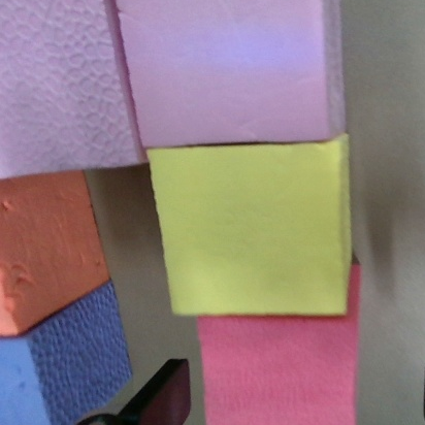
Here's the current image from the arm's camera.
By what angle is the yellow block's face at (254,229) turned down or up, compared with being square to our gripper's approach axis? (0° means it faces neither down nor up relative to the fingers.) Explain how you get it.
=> Normal (right, down, forward): (-0.36, 0.22, -0.91)
Fingers: (0.29, -0.04, 0.96)
Result: Down by 10 degrees.
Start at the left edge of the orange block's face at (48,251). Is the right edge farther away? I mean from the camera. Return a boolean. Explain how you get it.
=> Normal (right, down, forward): (0.92, -0.07, -0.39)
Result: True
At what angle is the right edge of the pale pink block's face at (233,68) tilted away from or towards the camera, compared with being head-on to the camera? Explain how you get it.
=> Normal (right, down, forward): (-0.40, 0.19, -0.89)
Result: Towards by 21 degrees.
